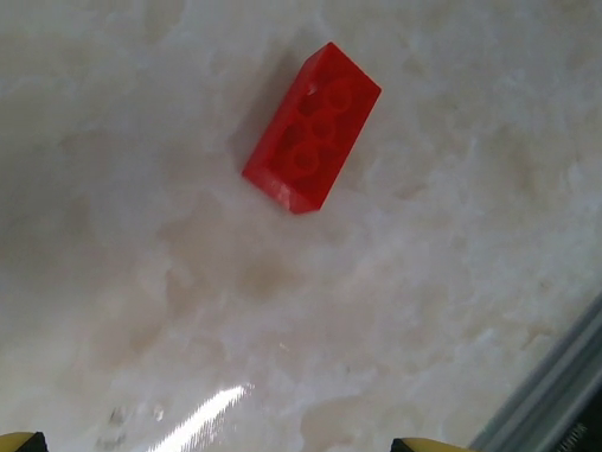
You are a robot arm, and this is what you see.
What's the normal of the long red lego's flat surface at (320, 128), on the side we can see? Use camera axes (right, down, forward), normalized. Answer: (0.49, -0.10, -0.86)
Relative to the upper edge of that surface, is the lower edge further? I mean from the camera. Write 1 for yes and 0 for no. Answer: 0
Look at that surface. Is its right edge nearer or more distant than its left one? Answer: More distant.
